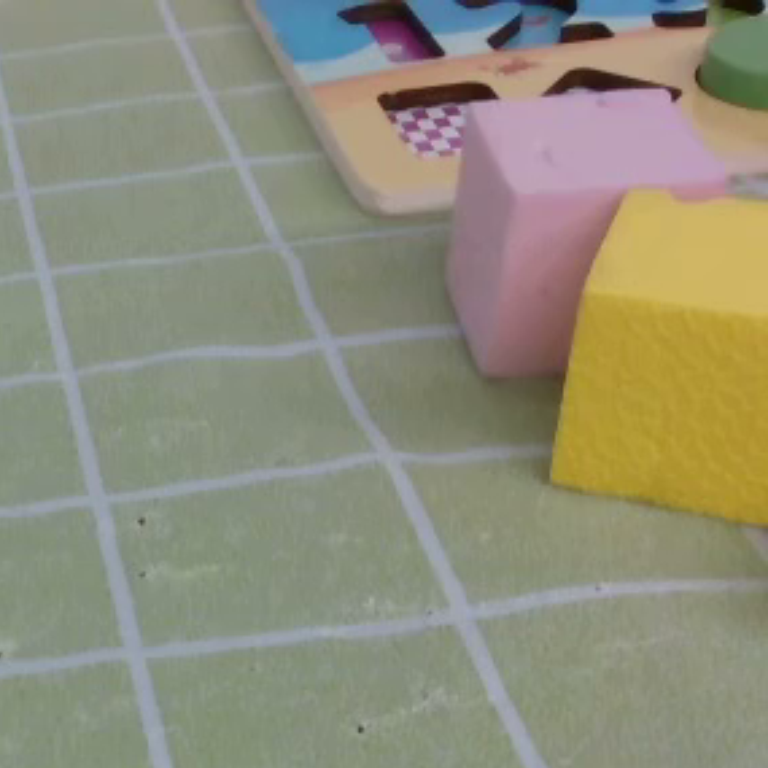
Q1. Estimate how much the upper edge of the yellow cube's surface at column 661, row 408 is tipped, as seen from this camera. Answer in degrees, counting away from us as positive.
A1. -31

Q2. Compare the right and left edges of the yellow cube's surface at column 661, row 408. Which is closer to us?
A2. right

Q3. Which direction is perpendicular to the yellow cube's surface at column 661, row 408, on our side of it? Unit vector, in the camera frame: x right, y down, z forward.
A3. [-0.29, 0.49, -0.82]

